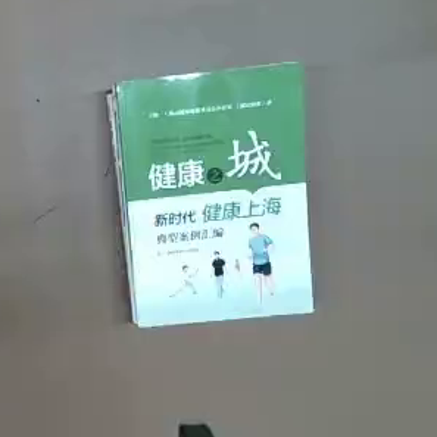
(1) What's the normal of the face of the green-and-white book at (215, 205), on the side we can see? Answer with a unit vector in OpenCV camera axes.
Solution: x=0.26, y=0.14, z=-0.95
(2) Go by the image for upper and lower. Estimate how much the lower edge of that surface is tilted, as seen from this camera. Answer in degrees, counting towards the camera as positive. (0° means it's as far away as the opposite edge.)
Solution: -7
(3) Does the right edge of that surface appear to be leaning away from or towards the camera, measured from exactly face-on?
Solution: away
